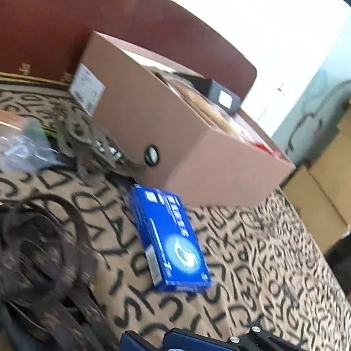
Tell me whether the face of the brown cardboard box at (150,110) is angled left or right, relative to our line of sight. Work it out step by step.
Normal (right, down, forward): x=-0.65, y=-0.05, z=-0.76
Result: Left
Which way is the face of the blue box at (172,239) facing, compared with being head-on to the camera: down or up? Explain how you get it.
Normal (right, down, forward): x=0.50, y=-0.71, z=-0.50
Result: Up
